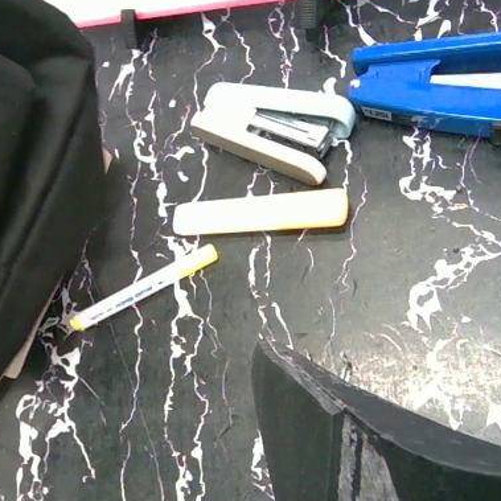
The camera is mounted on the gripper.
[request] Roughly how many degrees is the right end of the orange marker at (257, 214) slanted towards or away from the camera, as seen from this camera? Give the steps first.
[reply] Ends: right (347, 206); left (172, 221)
Axis, left to right (right, down, forward): (0.93, -0.04, -0.37)
Result: 21° towards
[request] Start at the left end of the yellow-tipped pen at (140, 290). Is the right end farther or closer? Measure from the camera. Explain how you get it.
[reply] Ends: right (216, 249); left (64, 330)
Axis, left to right (right, down, forward): (0.88, -0.46, -0.13)
Result: closer
